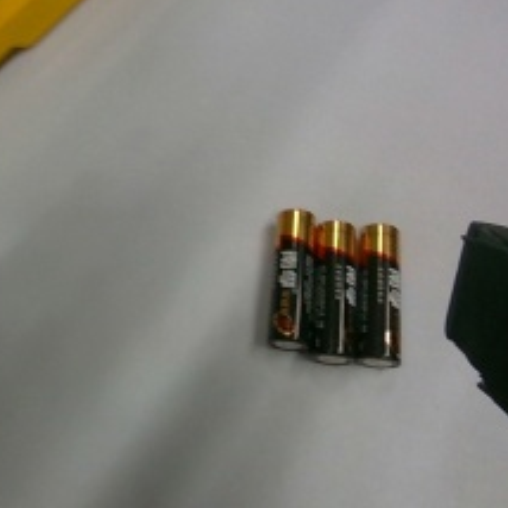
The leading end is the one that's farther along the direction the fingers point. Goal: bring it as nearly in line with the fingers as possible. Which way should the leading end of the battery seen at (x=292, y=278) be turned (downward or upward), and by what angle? turn it 48° downward
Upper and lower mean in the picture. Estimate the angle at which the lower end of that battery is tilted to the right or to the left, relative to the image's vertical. 2° to the left
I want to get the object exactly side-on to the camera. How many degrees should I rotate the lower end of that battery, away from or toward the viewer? turn it 20° away from the viewer
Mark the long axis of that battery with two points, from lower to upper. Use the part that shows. (x=289, y=349) and (x=294, y=209)
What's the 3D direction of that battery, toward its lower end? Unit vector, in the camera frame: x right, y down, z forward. [-0.07, 0.92, -0.38]
